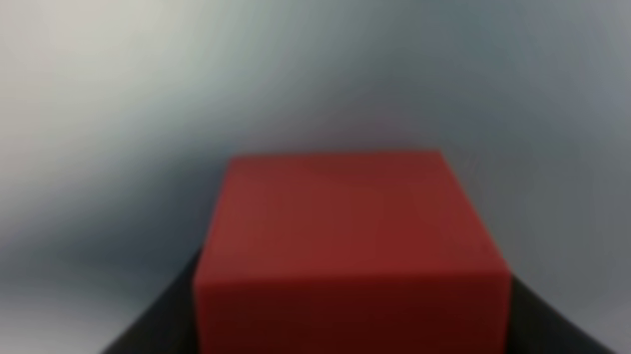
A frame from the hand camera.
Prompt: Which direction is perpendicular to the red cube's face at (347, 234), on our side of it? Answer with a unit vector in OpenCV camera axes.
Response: [0.00, -0.81, -0.59]

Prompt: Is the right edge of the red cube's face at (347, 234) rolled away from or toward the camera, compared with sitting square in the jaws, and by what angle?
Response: 0°.

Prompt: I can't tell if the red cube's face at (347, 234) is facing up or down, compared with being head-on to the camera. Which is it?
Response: Up.

